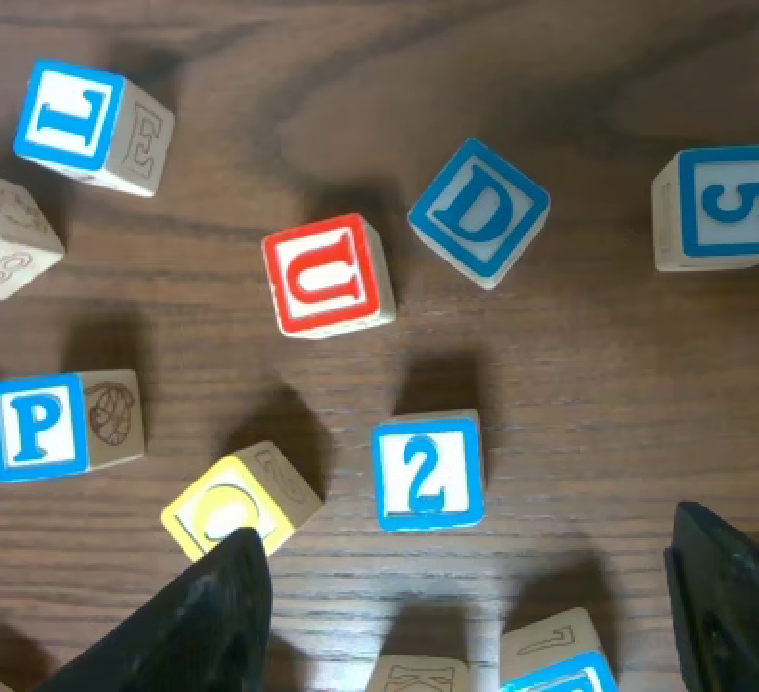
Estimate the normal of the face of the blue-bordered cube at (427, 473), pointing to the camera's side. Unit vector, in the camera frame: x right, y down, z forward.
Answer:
(-0.19, -0.03, -0.98)
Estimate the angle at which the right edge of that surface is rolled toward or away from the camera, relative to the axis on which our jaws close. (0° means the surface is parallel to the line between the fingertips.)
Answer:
Toward by 4 degrees.
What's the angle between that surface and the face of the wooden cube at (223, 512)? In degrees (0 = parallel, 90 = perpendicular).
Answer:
1 degree.
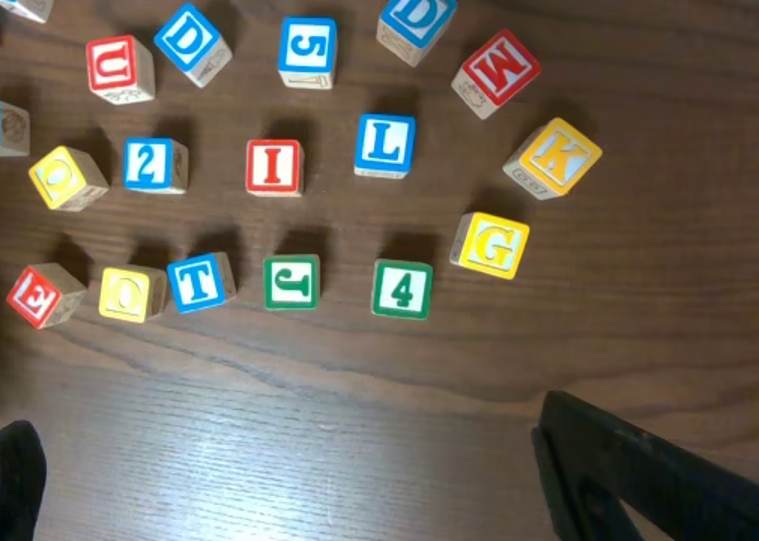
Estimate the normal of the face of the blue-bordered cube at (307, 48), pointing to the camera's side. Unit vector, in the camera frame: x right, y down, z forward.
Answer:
(0.04, 0.06, -1.00)
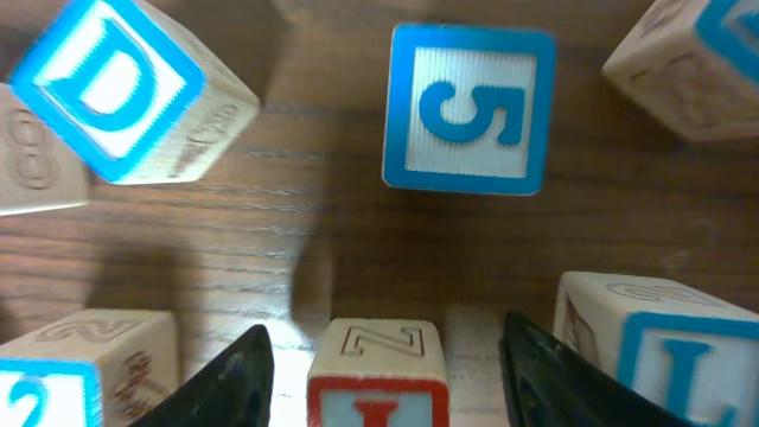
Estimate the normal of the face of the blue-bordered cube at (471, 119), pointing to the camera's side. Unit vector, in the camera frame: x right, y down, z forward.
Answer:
(-0.06, 0.10, -0.99)
